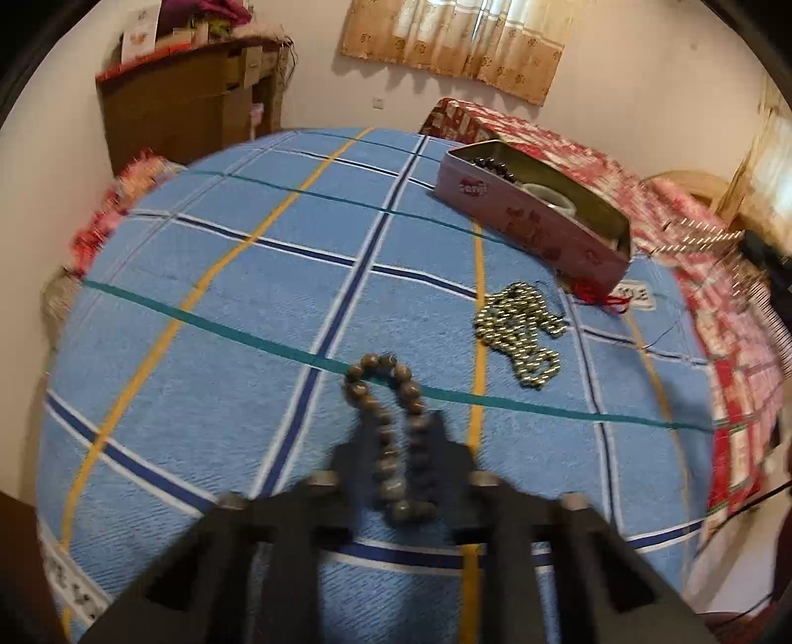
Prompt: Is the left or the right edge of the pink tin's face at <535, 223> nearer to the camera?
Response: right

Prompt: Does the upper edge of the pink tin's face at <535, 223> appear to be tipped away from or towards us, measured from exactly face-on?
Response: towards

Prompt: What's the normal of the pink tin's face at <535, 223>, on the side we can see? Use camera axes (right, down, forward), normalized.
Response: [-0.60, 0.53, -0.59]

